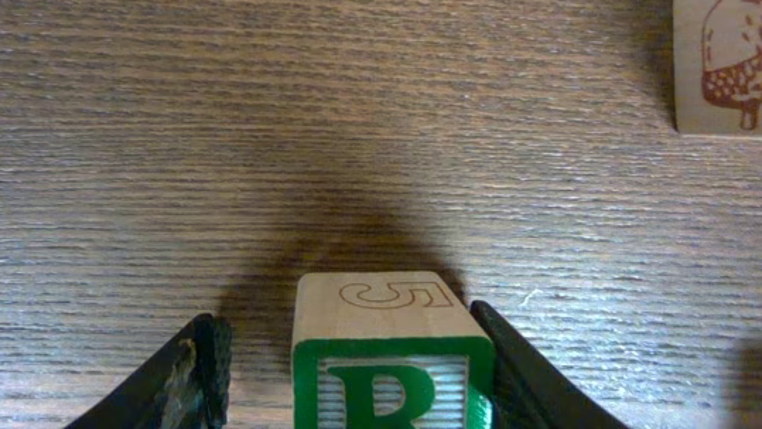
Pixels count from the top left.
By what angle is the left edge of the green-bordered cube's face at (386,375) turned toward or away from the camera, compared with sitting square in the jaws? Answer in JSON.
{"direction": "toward", "degrees": 2}

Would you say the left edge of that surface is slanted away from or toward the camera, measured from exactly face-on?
toward

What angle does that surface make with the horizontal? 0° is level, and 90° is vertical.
1°

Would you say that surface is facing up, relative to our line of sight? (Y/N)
N

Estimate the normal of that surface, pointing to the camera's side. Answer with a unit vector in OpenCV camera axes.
x=0.15, y=0.21, z=-0.97

